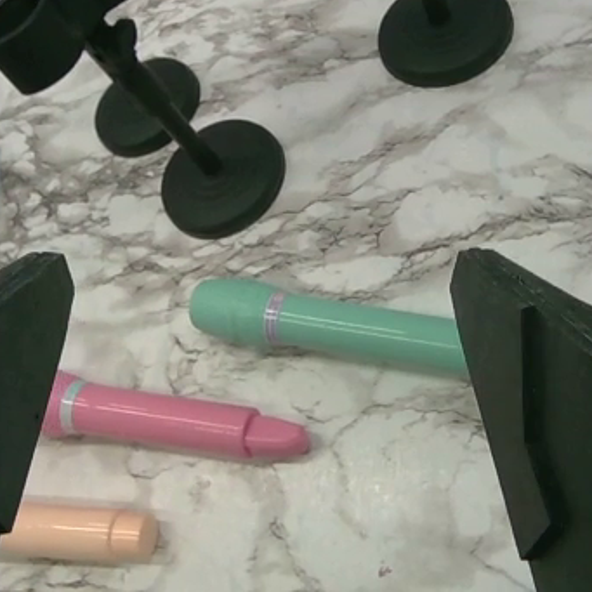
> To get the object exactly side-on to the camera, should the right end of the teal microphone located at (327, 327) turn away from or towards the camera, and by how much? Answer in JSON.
{"turn": "away", "degrees": 19}
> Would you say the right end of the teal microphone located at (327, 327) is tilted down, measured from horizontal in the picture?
yep
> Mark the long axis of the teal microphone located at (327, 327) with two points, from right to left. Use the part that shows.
(469, 350) and (190, 304)
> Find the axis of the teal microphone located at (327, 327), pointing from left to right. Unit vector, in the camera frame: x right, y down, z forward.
x=0.92, y=0.14, z=-0.36
